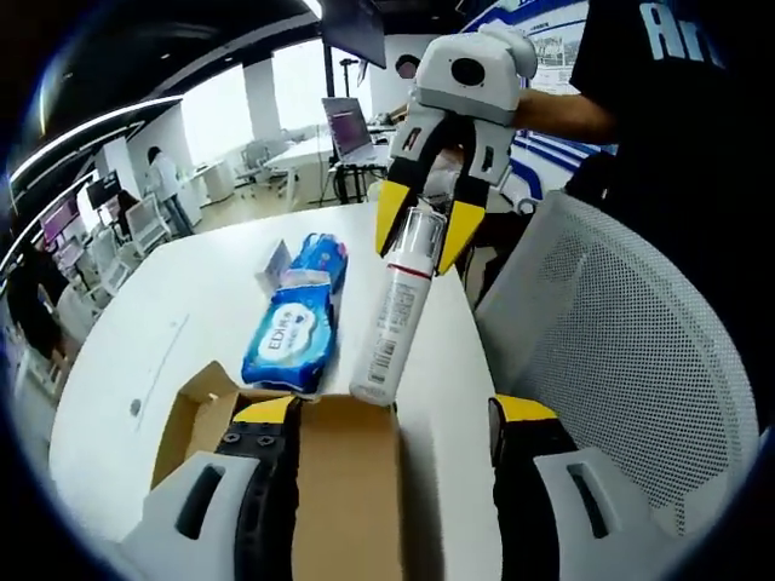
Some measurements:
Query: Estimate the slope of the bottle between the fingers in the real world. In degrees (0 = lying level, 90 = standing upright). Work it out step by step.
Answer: Ends: upper (430, 210); lower (366, 401)
Axis, lower to upper (right, down, forward): [0.32, -0.94, 0.10]
Up: [-0.08, -0.76, -0.65]
Result: 39 deg
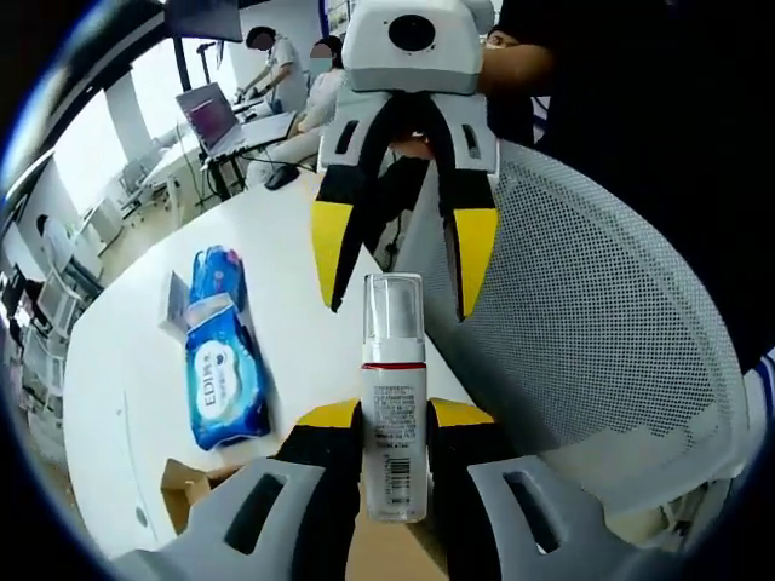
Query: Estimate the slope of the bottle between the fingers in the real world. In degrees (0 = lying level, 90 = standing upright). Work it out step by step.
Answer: Ends: upper (389, 273); lower (399, 523)
Axis, lower to upper (right, down, forward): [-0.03, -0.93, 0.37]
Up: [-0.07, -0.59, -0.81]
Result: 14 deg
